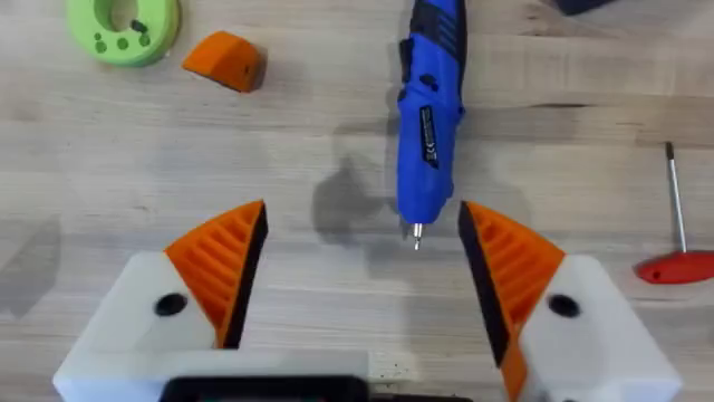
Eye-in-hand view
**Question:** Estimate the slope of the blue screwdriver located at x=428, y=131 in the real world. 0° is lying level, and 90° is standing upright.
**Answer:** 2°.

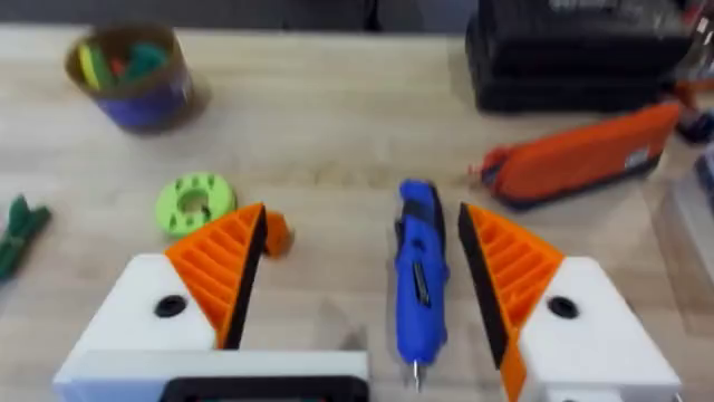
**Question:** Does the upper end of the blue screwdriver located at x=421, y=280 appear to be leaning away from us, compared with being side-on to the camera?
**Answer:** Yes.

